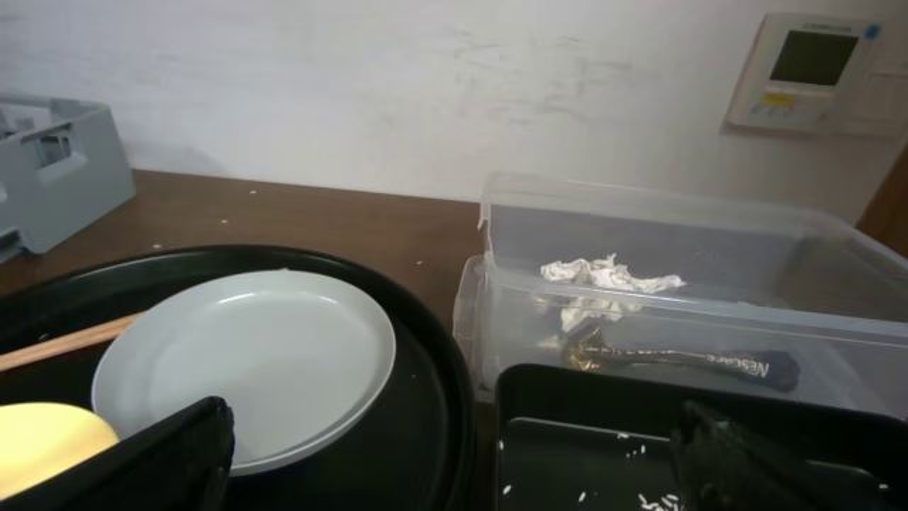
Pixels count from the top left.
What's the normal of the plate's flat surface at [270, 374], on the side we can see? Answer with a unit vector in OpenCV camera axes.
x=0.10, y=-0.84, z=-0.54
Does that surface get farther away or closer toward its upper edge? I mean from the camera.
farther away
